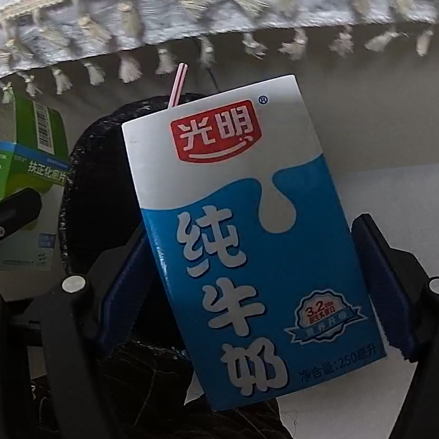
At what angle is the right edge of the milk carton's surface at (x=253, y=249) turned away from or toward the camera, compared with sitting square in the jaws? 3° away
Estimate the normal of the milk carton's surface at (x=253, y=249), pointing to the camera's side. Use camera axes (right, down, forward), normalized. [-0.07, -0.07, -0.99]
